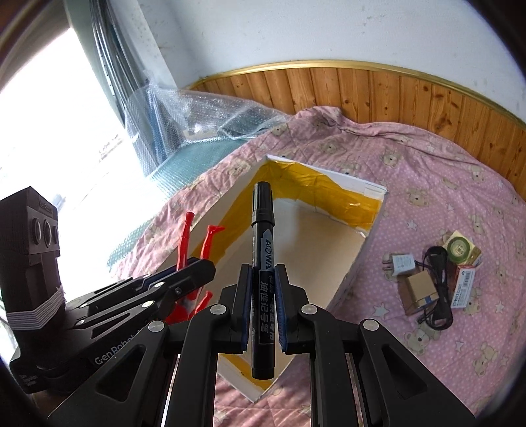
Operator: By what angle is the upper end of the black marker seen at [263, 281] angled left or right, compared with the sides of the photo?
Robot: 0 deg
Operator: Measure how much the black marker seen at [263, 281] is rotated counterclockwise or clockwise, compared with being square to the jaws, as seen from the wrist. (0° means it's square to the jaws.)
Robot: 0 deg
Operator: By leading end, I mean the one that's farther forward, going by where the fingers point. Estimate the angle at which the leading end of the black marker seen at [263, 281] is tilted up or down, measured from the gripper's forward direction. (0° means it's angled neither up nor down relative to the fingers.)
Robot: 46 deg up
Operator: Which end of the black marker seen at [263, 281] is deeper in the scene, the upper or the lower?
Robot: The upper end
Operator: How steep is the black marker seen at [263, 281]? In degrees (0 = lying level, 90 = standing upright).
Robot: 11 deg
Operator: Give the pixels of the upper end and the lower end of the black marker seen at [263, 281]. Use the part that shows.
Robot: [262, 181] and [263, 379]
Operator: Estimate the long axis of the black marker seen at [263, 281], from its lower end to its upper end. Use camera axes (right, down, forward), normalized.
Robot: [-0.01, -0.86, 0.51]
